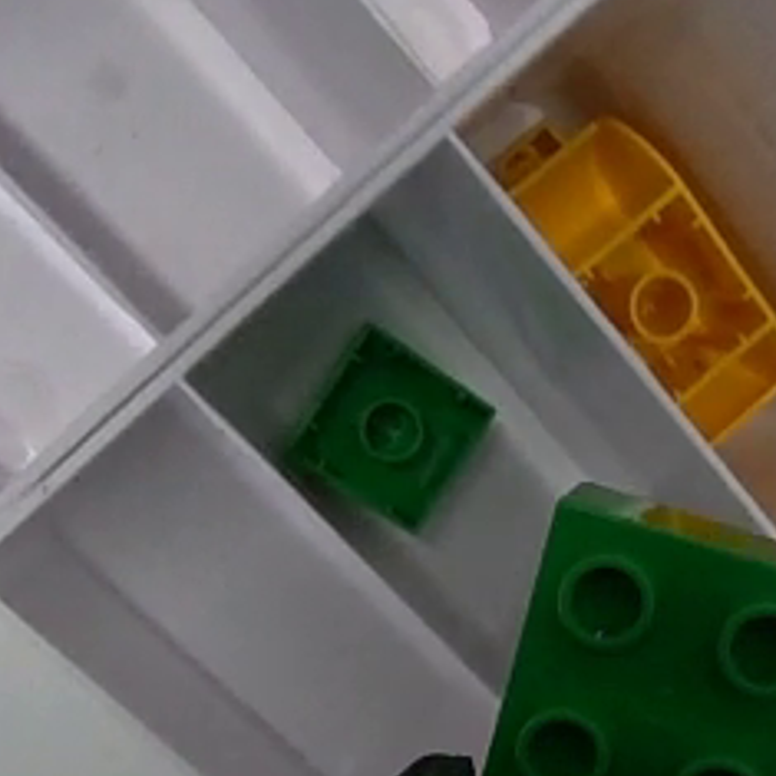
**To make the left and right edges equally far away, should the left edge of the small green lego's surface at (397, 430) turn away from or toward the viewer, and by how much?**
Turn it away from the viewer by 10 degrees.

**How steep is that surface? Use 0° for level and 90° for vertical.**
4 degrees.

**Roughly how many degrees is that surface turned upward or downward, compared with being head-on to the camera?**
Down by 7 degrees.

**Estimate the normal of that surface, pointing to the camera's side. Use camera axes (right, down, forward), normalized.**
[0.16, 0.09, -0.98]

